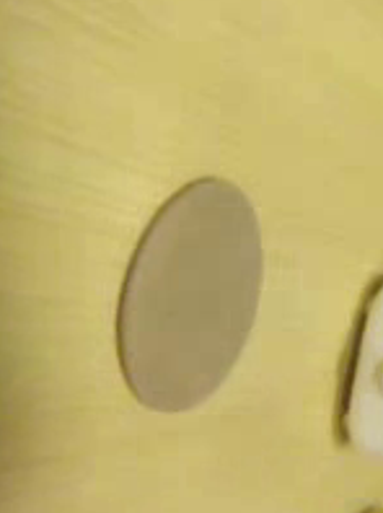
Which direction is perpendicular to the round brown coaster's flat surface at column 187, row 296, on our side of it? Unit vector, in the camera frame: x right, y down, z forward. (0.82, 0.25, -0.52)
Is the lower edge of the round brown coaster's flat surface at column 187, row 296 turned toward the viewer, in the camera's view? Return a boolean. False
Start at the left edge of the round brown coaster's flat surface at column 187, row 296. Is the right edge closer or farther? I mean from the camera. Farther
